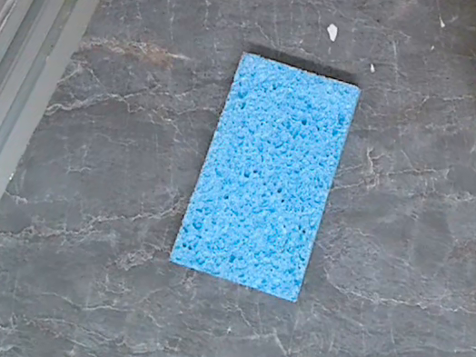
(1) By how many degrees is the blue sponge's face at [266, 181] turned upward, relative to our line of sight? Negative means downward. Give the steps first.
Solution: Normal (right, down, forward): (-0.18, -0.11, -0.98)
Result: 6
